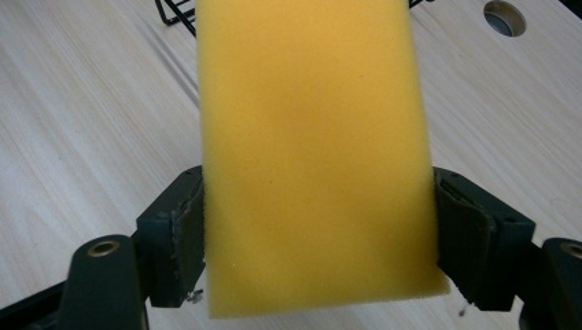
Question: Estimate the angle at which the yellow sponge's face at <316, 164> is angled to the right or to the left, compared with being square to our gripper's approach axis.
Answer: 0°

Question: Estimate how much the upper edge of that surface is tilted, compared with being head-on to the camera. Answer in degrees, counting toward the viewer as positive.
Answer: -5

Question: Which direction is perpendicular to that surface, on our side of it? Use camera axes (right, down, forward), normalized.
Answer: [0.01, -0.09, -1.00]

